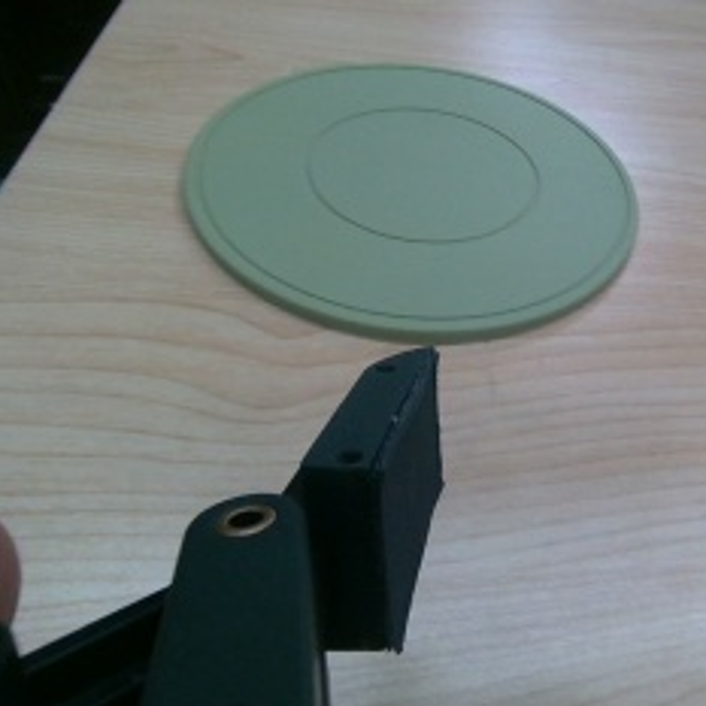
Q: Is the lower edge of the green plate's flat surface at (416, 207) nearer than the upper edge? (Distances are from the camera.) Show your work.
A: Normal (right, down, forward): [-0.03, -0.65, -0.76]
Result: yes
